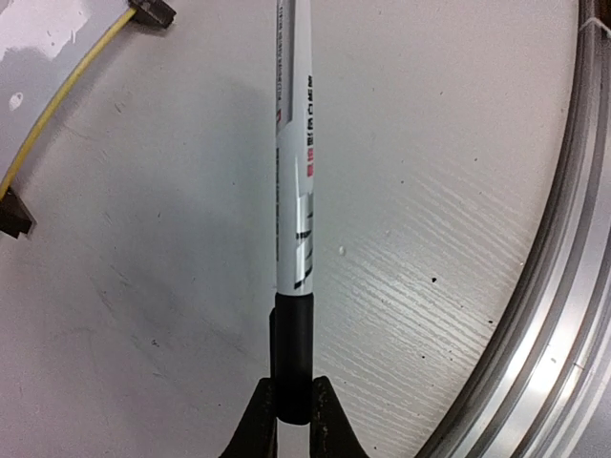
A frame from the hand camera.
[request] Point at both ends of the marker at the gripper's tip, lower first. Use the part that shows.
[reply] x=296, y=424 and x=293, y=0
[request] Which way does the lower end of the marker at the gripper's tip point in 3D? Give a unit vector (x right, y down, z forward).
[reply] (0.01, 1.00, 0.03)
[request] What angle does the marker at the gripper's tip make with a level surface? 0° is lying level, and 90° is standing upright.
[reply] 10°
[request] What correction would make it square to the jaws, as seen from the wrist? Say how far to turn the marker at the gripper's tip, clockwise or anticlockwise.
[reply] 0°
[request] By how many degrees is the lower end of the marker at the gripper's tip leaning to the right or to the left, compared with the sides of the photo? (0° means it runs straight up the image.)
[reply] 0°
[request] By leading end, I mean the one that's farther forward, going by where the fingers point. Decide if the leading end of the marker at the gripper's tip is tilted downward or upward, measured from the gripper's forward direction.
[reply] upward
